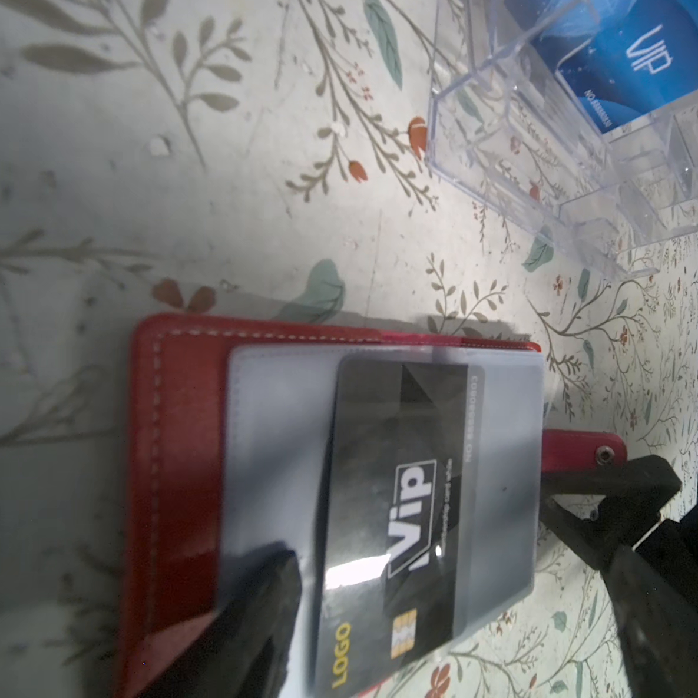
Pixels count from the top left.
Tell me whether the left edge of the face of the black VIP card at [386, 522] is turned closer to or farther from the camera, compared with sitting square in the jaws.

closer to the camera

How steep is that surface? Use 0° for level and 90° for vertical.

6°

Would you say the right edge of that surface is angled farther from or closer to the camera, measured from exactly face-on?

farther from the camera

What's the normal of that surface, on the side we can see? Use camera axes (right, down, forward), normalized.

(0.50, 0.05, -0.87)

